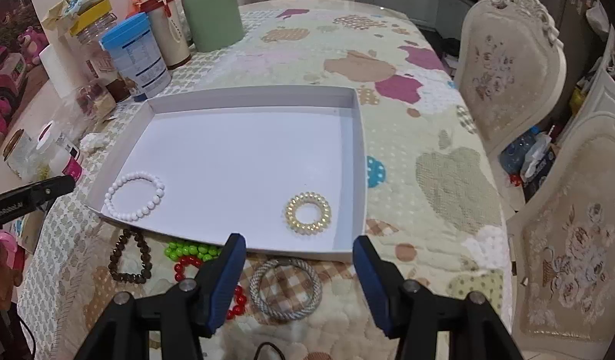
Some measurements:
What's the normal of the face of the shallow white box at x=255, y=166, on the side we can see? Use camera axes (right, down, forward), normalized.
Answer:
x=-0.05, y=-0.56, z=-0.83
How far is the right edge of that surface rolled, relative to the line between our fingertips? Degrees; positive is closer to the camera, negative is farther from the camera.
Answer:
5
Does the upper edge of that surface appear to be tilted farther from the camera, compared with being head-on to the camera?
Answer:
yes
